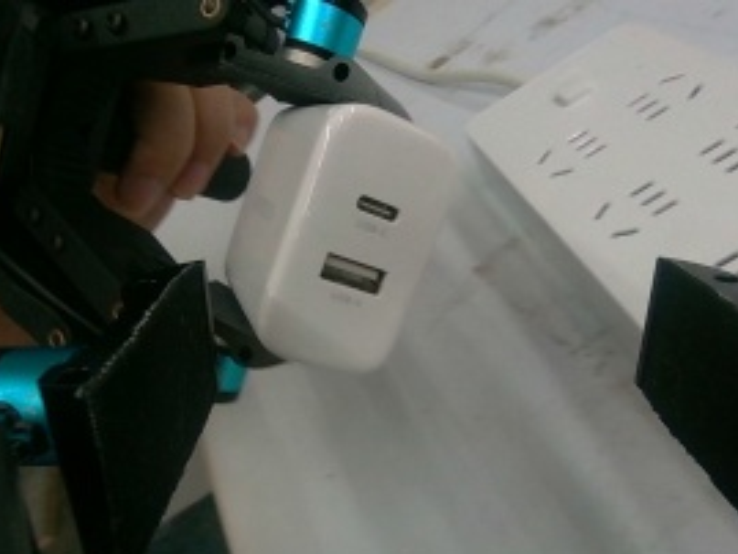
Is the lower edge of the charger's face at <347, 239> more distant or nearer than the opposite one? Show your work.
Normal (right, down, forward): x=0.22, y=0.23, z=-0.95
Result: More distant.

